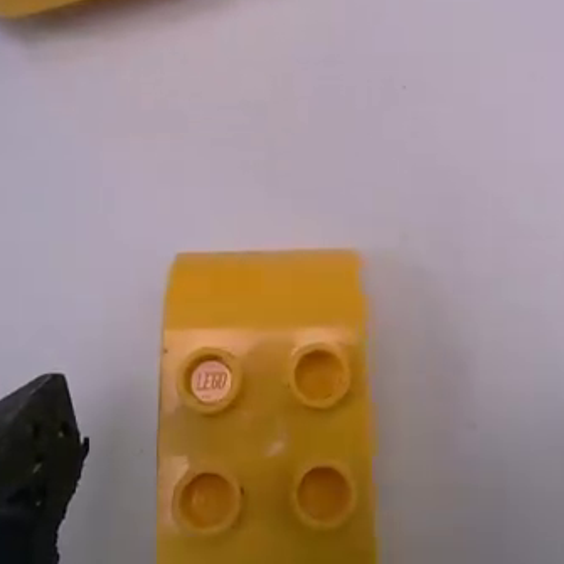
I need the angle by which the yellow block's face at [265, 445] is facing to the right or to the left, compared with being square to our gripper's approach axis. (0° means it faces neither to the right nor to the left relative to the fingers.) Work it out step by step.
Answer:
Normal (right, down, forward): [0.00, -0.10, -1.00]
Fingers: [0.09, -0.58, 0.81]
Result: right by 8 degrees
